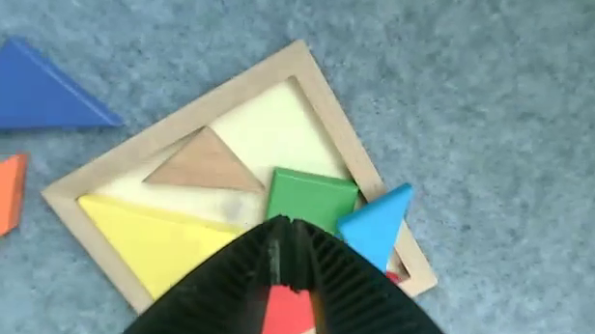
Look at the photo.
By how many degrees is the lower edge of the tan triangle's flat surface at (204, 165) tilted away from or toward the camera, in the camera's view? Away by 18°.
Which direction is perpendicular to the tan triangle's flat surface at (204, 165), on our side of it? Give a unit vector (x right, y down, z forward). (0.00, 0.31, -0.95)
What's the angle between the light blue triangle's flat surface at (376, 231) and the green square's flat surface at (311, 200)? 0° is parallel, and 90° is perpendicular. 6°.
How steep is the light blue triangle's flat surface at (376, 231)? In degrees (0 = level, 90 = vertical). 5°.
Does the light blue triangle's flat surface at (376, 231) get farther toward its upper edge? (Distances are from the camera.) Nope.
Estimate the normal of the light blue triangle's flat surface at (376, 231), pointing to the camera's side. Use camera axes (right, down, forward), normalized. (-0.01, 0.37, -0.93)
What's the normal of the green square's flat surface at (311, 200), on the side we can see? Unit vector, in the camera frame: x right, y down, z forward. (0.04, 0.28, -0.96)
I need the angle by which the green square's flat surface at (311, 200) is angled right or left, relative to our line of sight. Right by 4°.
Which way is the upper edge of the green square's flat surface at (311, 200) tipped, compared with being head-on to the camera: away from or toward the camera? Toward.
